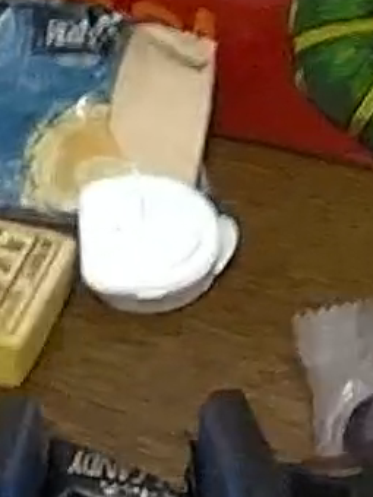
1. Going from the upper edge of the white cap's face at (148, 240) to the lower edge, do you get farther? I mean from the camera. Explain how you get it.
Normal (right, down, forward): [0.03, -0.59, -0.80]
Result: No
